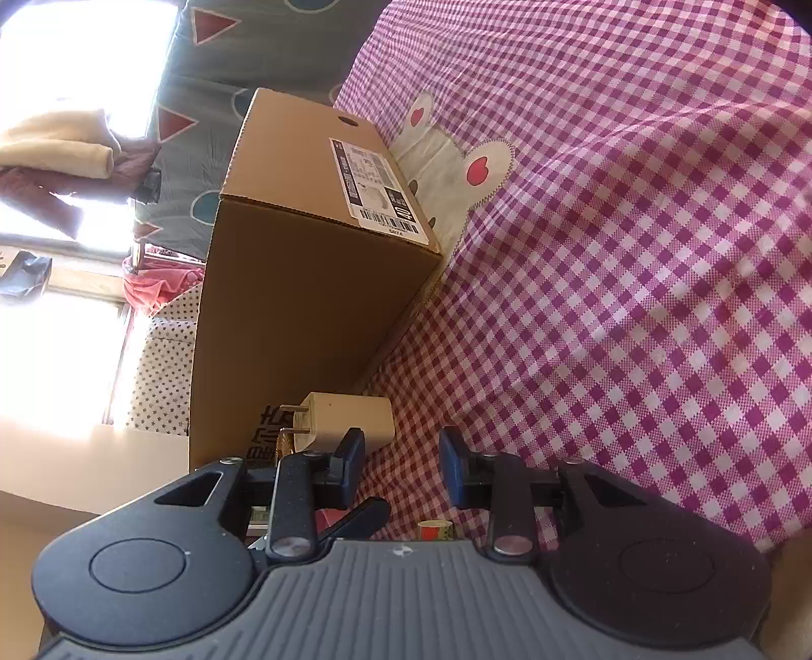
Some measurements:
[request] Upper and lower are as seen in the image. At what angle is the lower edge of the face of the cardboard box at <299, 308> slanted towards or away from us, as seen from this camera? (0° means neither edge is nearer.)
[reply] 45 degrees away from us.
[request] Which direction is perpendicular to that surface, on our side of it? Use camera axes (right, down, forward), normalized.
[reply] [0.27, 0.74, -0.61]
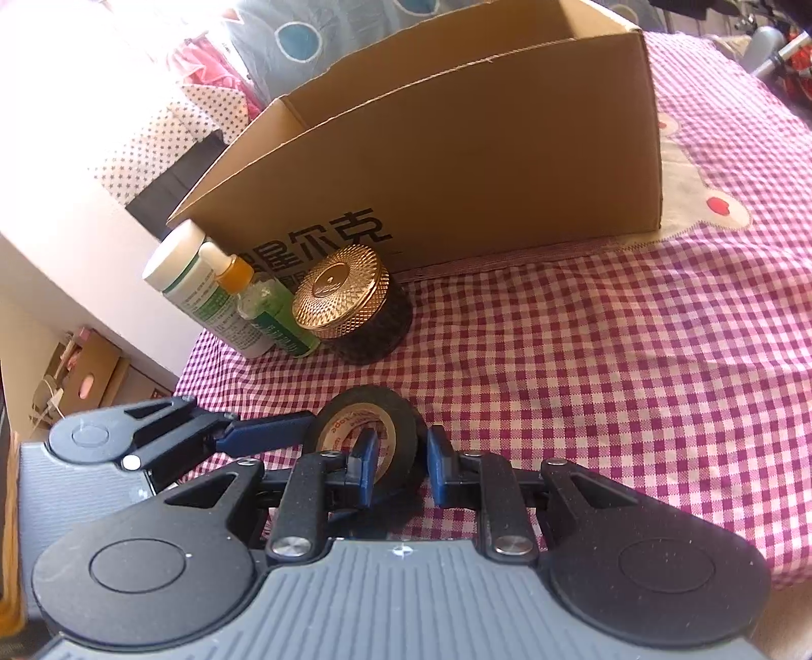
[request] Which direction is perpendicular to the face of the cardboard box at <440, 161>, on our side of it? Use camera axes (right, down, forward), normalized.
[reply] [-0.18, 0.84, -0.51]
